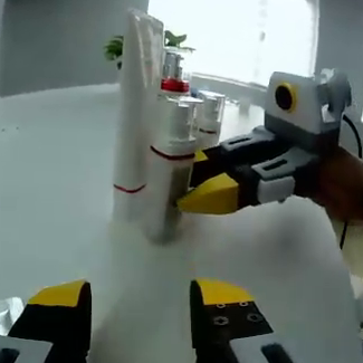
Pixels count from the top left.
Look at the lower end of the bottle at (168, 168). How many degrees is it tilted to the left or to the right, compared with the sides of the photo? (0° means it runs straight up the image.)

To the left by 9°.

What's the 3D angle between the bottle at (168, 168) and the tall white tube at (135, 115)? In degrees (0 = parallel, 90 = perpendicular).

5°.

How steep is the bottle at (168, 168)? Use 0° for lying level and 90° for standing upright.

83°.

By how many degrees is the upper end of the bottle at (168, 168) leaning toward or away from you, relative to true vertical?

Away from me by 7°.

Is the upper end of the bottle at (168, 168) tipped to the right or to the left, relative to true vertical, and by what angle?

0°.

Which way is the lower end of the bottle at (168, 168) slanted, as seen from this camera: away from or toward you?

Away from me.

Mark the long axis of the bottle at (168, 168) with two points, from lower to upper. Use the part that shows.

(155, 242) and (179, 95)

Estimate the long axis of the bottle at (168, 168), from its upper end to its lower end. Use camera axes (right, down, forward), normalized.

(-0.18, 0.93, 0.33)

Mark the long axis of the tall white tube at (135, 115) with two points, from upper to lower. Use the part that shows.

(147, 11) and (124, 220)

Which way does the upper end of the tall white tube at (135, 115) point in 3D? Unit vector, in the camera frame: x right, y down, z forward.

(0.18, -0.90, -0.40)

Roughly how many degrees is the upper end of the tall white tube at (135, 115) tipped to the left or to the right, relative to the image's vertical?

To the right by 6°.

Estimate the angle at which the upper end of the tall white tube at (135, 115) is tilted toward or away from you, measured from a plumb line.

Away from me by 2°.

